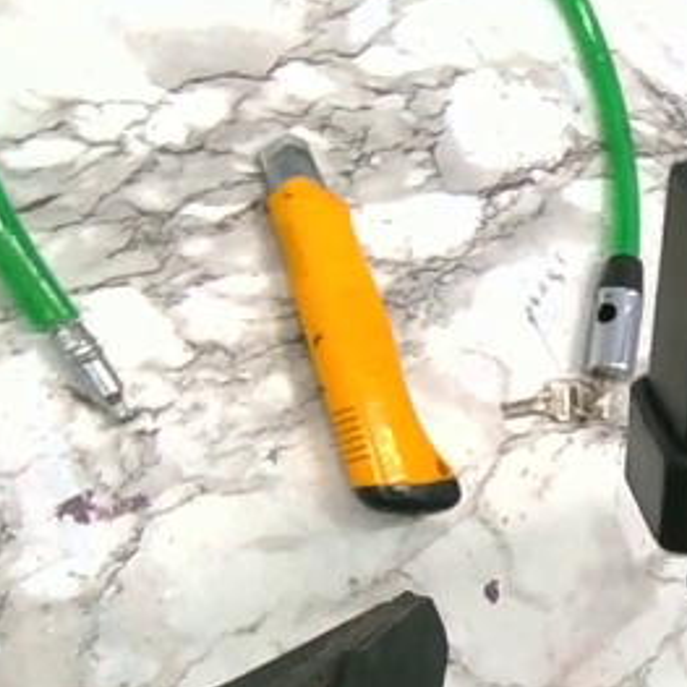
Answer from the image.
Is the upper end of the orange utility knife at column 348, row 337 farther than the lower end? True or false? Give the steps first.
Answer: Ends: upper column 284, row 137; lower column 408, row 520
Axis, lower to upper (right, down, forward): [-0.27, -0.95, 0.15]
Result: True
